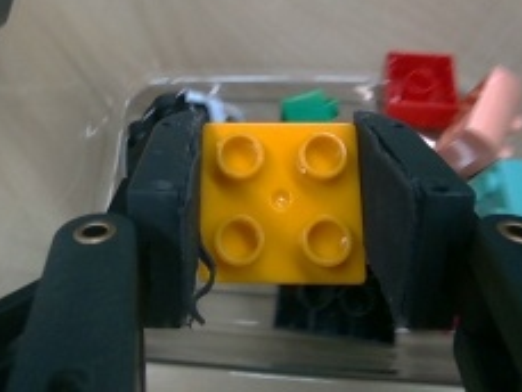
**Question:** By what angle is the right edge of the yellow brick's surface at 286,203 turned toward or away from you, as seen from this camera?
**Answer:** 0 deg

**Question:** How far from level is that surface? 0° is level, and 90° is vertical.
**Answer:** 12 deg

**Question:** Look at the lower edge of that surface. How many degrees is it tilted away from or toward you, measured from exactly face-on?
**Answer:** toward me by 3 deg

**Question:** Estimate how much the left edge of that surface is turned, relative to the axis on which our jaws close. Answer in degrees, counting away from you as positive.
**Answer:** 6

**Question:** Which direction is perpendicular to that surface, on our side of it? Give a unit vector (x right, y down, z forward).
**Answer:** (-0.04, -0.07, -1.00)

